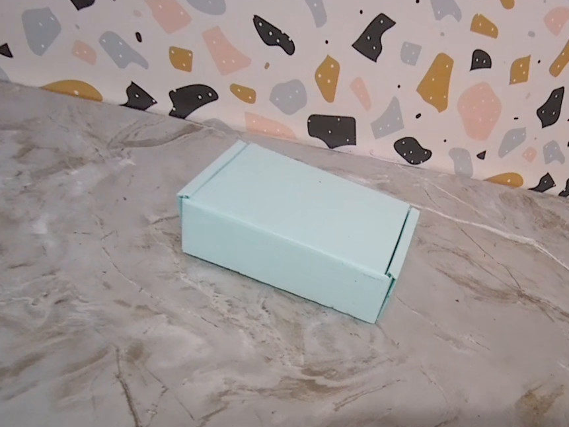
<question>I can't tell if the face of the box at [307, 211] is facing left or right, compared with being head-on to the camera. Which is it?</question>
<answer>right</answer>
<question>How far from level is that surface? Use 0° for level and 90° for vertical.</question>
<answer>1 deg</answer>
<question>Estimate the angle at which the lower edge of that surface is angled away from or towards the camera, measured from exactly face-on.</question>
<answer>57 deg towards</answer>
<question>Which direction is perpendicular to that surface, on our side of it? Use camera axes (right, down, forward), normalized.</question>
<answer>(0.12, -0.83, -0.55)</answer>
